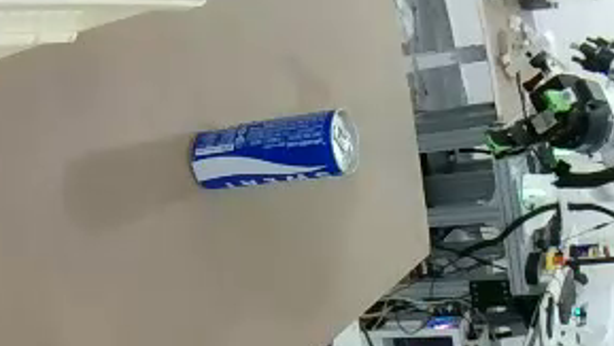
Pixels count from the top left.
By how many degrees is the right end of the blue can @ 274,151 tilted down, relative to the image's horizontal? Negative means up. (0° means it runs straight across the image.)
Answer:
-8
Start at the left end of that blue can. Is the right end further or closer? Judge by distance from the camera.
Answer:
closer
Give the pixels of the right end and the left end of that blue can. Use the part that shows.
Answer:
357,140 and 191,163
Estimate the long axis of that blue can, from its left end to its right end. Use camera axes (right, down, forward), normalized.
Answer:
[0.92, -0.11, -0.38]
